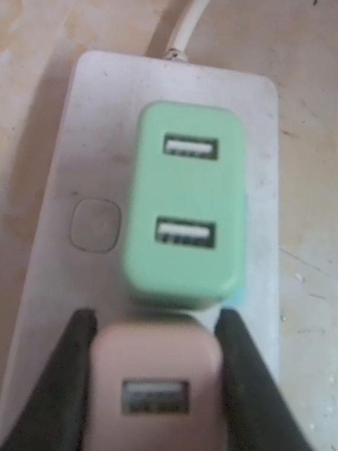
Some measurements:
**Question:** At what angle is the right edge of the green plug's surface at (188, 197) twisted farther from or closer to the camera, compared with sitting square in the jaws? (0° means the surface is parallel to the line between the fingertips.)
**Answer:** 3° farther from the camera

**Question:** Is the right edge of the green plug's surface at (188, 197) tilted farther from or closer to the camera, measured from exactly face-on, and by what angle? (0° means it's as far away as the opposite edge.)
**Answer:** 8° farther from the camera

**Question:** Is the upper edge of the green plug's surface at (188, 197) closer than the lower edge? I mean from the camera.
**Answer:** no

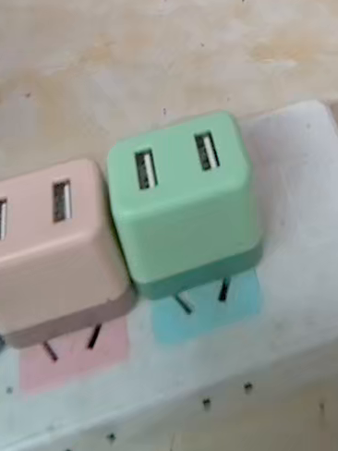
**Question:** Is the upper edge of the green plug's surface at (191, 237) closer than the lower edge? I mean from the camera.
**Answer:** yes

